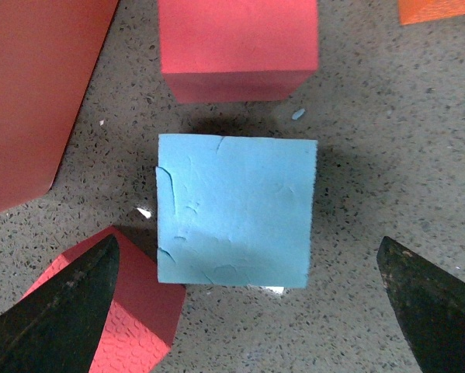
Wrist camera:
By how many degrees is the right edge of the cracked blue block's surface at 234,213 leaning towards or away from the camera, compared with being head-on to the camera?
3° away
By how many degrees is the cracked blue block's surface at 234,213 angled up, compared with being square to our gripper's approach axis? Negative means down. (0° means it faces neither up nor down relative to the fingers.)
26
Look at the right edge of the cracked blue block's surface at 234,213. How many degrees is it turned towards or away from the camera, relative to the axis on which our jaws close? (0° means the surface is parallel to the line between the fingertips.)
1° towards
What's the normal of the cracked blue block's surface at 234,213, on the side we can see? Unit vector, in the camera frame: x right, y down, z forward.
x=0.04, y=0.06, z=-1.00
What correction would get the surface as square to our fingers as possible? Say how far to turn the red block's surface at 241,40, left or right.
0°
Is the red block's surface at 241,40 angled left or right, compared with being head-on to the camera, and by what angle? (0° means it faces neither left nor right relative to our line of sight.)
5° right
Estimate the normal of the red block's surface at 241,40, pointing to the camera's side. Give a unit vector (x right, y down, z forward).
x=0.07, y=0.08, z=-0.99
